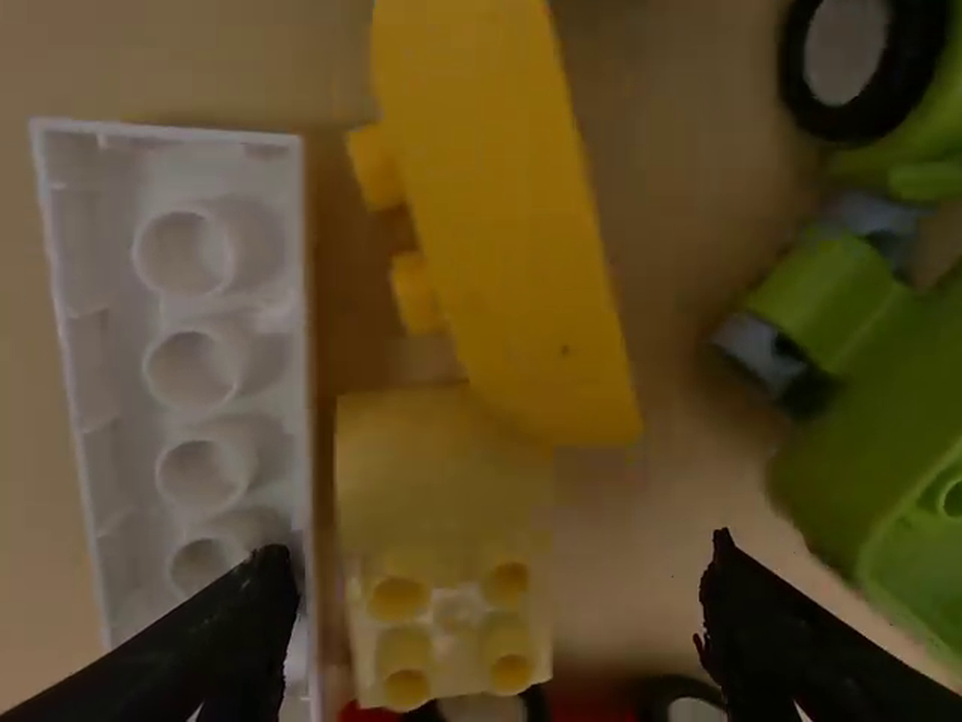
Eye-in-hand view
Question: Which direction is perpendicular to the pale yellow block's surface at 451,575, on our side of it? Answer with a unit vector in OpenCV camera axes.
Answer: (0.10, 0.20, -0.97)

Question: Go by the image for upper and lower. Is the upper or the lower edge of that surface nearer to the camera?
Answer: upper

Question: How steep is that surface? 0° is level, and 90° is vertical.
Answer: 3°

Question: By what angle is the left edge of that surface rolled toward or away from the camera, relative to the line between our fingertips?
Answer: toward by 7°

